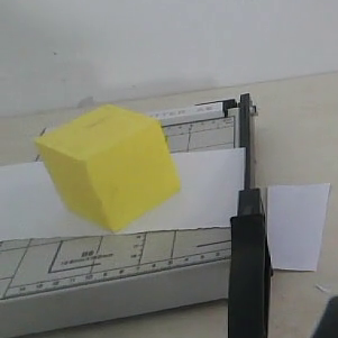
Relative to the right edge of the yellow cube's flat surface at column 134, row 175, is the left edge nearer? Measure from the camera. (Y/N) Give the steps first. Normal (right, down, forward): x=0.61, y=0.26, z=-0.75
Result: Y
